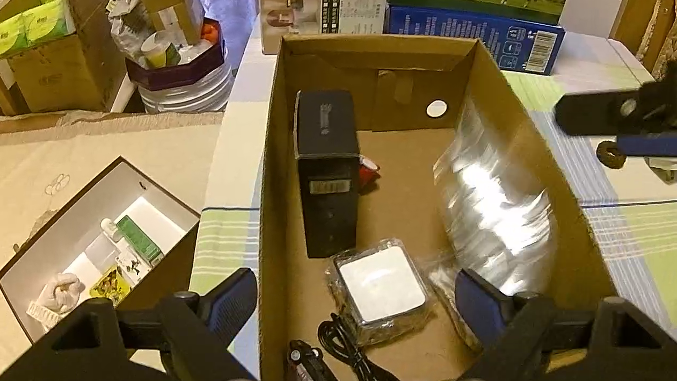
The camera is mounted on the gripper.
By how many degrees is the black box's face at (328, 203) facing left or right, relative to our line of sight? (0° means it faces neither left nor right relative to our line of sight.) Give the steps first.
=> Normal (right, down, forward): x=0.11, y=0.74, z=-0.67
Result: 8° right
